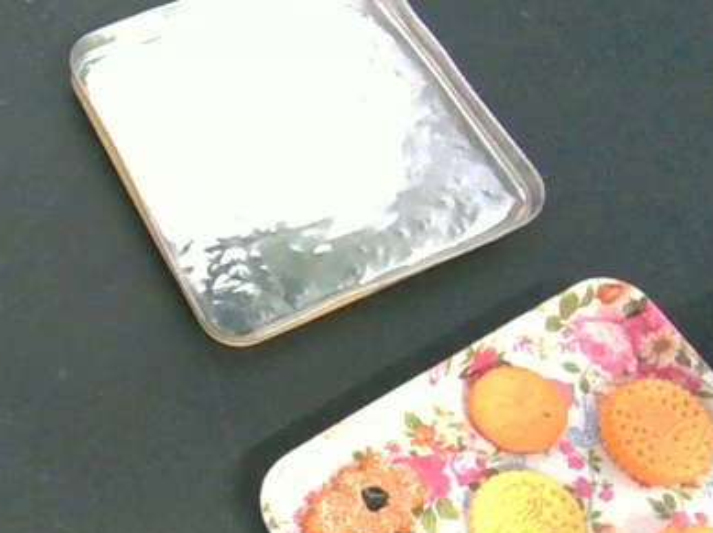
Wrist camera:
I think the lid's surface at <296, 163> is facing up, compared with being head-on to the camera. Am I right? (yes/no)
yes
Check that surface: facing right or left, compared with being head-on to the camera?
right
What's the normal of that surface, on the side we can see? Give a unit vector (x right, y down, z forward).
x=0.29, y=-0.48, z=-0.82
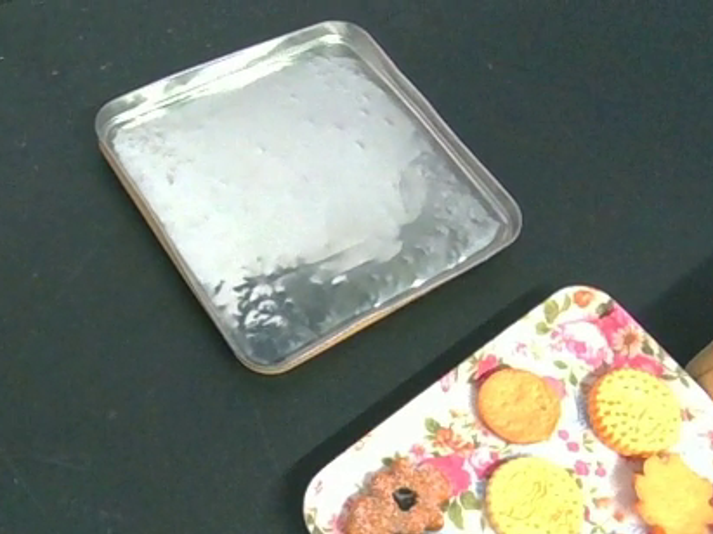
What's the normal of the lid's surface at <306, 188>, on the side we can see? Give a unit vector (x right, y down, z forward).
x=0.19, y=-0.53, z=-0.83
